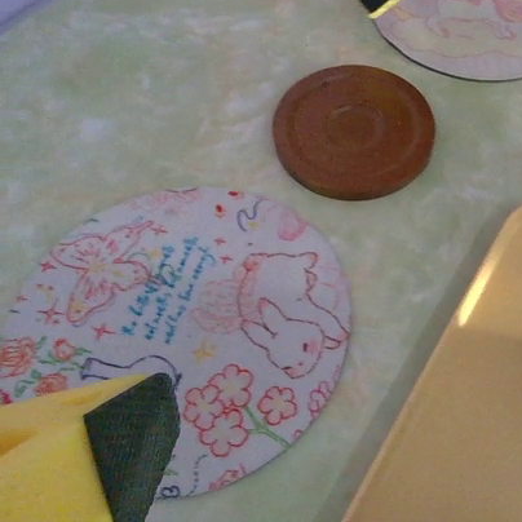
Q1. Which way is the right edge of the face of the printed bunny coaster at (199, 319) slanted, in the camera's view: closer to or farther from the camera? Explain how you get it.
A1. Normal (right, down, forward): (-0.18, -0.41, -0.90)
Result: Closer

